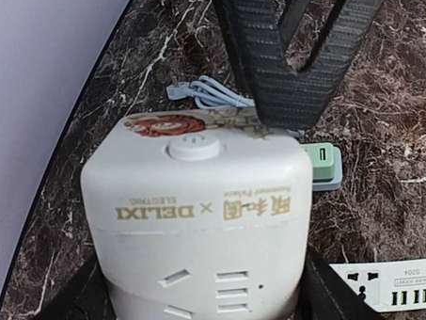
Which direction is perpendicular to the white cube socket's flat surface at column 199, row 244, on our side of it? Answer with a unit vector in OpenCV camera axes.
(0.04, 0.39, -0.92)
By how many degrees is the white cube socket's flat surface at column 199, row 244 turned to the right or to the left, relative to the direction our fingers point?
1° right.
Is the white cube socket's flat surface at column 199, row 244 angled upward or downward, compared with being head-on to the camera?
Down.
